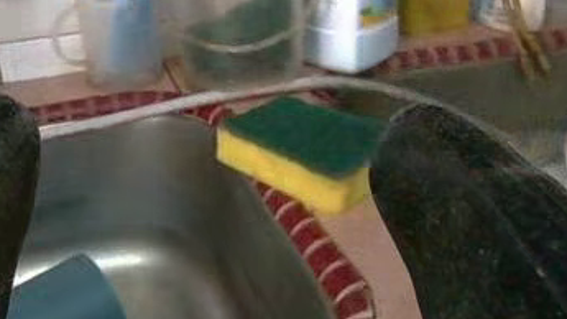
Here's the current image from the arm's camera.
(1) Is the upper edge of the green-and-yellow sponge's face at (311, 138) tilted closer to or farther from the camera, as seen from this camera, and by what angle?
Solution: farther by 60 degrees
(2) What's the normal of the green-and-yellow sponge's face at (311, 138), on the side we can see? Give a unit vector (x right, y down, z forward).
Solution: [-0.01, -0.85, -0.53]
